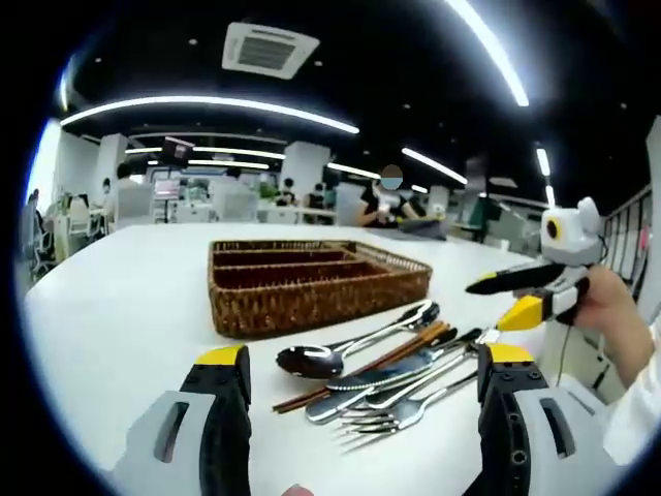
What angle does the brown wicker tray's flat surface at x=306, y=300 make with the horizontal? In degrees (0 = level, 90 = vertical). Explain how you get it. Normal (right, down, forward): x=0.50, y=0.15, z=-0.85
Up: x=0.10, y=-0.97, z=-0.20
Result: 86°
